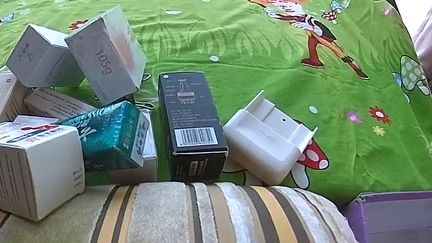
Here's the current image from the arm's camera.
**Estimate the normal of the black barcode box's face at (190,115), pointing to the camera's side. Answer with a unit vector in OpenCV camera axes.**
[0.17, -0.66, -0.73]

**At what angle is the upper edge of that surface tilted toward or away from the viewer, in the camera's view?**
43 degrees away from the viewer

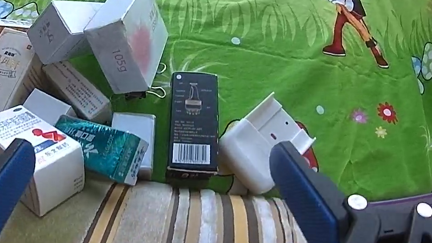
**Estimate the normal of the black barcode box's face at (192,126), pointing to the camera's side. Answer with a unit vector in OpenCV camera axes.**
[0.20, -0.36, -0.91]

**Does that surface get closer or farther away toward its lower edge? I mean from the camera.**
closer

